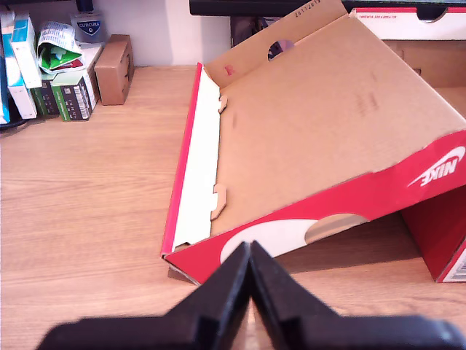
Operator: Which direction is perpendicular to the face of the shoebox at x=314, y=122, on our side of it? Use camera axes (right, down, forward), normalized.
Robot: x=-0.53, y=-0.65, z=-0.54
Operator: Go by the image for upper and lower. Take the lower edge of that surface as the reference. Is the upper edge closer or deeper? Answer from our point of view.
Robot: Deeper
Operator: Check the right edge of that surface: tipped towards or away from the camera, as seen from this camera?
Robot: Towards the camera
